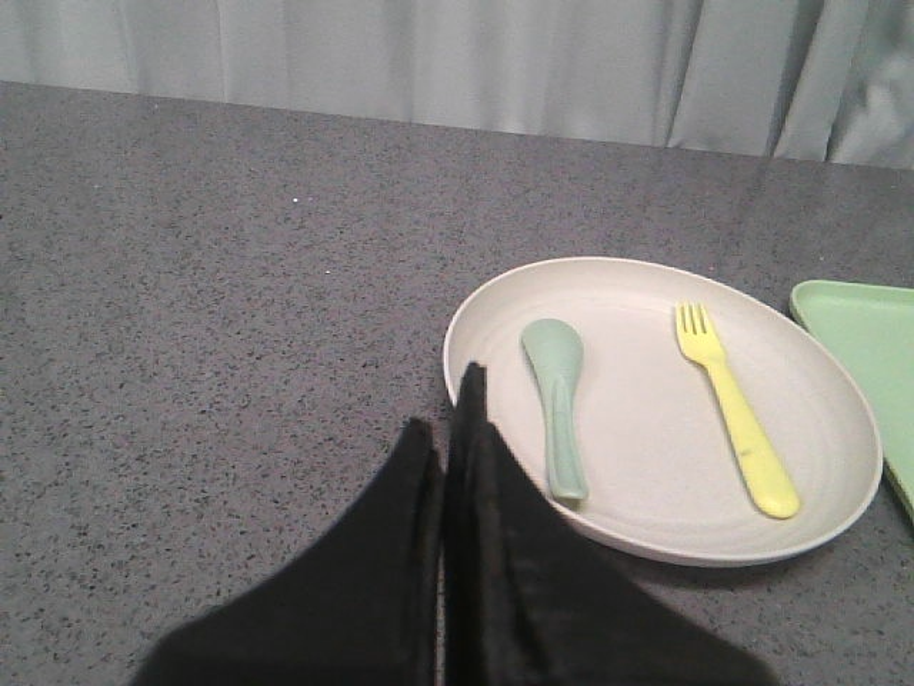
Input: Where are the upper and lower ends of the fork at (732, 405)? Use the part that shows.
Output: (683, 302) and (787, 518)
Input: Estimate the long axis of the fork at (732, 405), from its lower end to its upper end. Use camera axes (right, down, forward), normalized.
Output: (-0.01, -0.62, 0.78)
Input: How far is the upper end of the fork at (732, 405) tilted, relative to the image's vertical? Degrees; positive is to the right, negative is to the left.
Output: -26
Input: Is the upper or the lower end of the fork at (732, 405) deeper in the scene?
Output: Upper.
